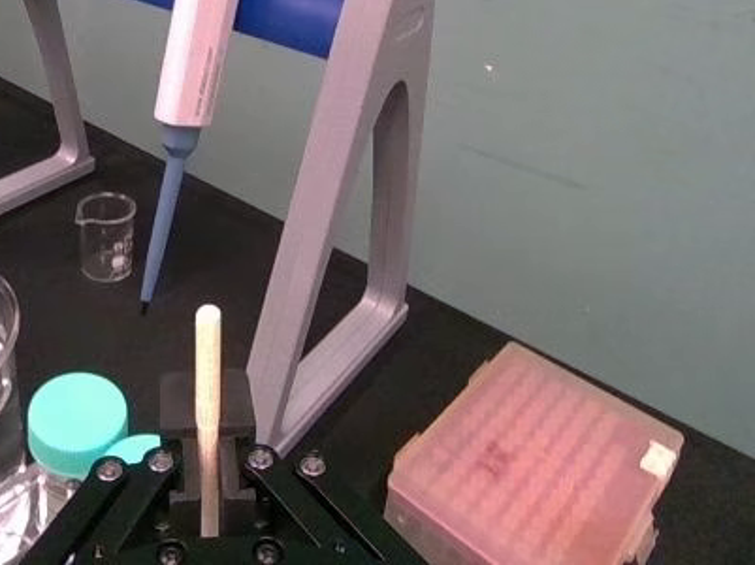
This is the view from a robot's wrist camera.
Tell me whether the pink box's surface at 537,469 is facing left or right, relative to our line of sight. right
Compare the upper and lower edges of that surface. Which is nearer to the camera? the lower edge
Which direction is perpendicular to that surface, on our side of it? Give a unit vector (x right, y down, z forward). [0.19, -0.76, -0.62]
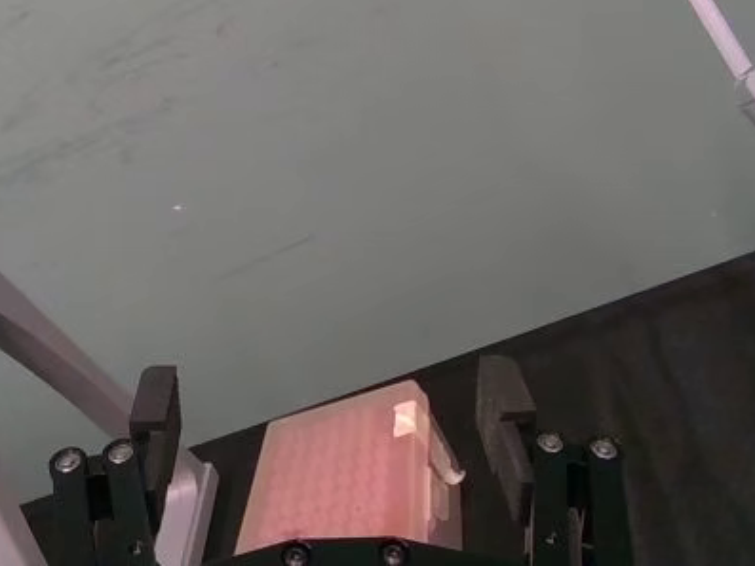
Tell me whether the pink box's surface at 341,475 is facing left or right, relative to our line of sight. left
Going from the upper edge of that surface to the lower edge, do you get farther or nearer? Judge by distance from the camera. nearer
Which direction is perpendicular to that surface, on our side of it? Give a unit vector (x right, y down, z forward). [-0.41, -0.75, -0.51]
